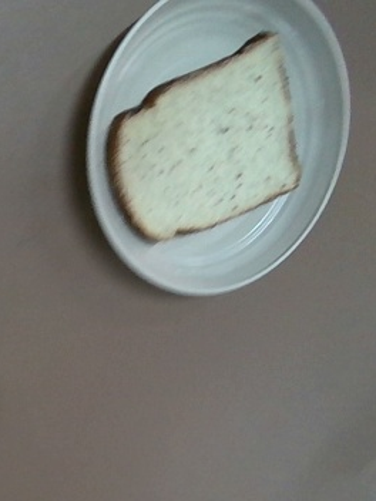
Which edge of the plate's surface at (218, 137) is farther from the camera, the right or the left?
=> Right.
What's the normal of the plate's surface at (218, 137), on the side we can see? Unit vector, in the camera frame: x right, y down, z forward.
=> [0.56, 0.11, -0.82]
